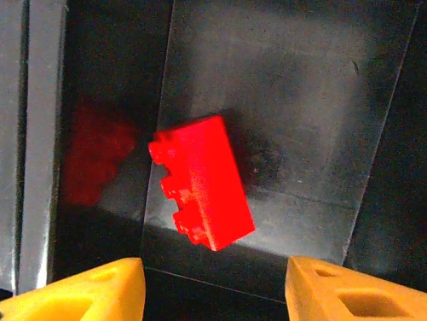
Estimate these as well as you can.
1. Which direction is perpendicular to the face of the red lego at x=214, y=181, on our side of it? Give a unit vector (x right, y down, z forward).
(0.45, 0.03, -0.89)
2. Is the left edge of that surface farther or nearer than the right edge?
nearer
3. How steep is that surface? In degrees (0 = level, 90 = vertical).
38 degrees
